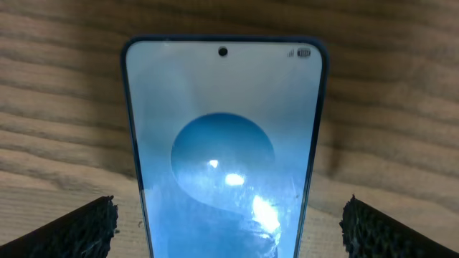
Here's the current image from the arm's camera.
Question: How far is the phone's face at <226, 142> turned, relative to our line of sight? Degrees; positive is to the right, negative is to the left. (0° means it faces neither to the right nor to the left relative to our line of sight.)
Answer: -1

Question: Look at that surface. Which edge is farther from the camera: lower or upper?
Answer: the lower edge

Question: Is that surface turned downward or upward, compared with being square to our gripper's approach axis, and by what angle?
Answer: 6 degrees upward

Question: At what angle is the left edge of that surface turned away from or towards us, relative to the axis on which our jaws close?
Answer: 0 degrees

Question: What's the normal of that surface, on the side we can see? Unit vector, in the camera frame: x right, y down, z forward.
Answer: x=0.00, y=0.34, z=-0.94

